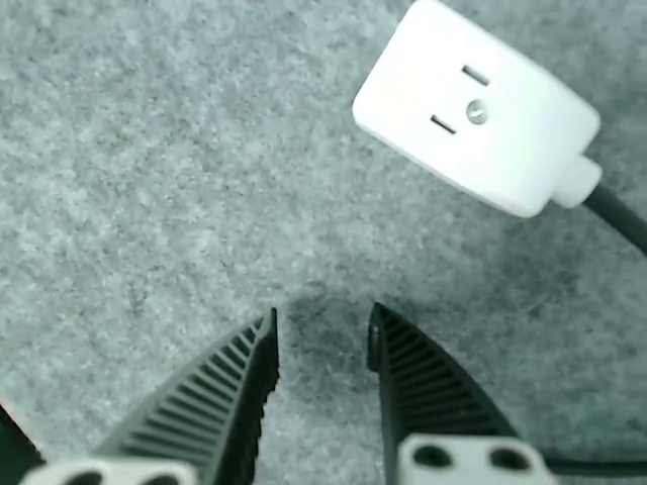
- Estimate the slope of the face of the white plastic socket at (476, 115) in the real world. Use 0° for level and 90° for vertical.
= 2°
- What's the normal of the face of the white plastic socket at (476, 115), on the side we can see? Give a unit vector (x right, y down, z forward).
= [-0.05, 0.15, -0.99]
